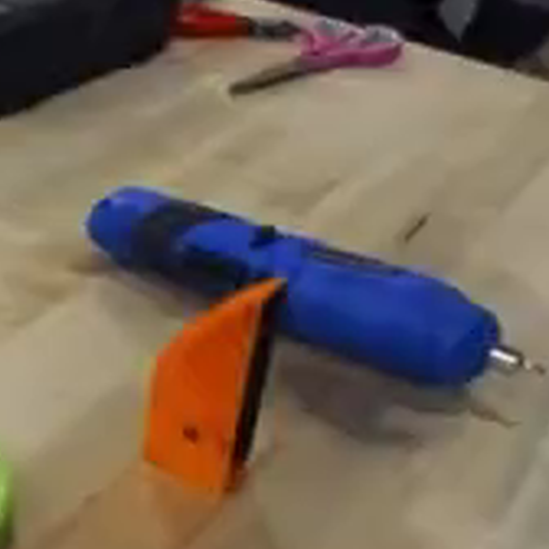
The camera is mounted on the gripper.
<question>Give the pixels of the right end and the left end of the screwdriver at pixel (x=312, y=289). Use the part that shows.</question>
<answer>(x=537, y=377) and (x=94, y=203)</answer>
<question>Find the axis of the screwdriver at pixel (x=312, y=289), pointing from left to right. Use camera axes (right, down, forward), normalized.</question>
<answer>(0.87, 0.35, -0.34)</answer>
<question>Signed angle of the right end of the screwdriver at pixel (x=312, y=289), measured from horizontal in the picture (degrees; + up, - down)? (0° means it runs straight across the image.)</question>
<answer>-21</answer>
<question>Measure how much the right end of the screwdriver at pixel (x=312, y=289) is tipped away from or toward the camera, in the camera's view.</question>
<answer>19 degrees toward</answer>
